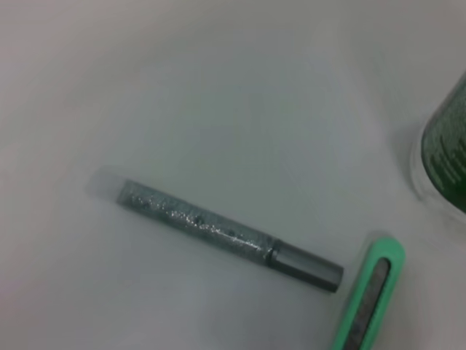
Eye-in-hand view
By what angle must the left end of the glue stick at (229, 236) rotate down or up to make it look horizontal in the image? turn it 23 deg down
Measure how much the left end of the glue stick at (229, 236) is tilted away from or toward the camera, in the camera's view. 12 deg away from the camera
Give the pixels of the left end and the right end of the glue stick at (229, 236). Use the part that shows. (120, 190) and (340, 282)
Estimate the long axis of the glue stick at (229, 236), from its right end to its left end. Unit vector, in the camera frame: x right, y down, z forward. (-0.91, -0.35, 0.24)
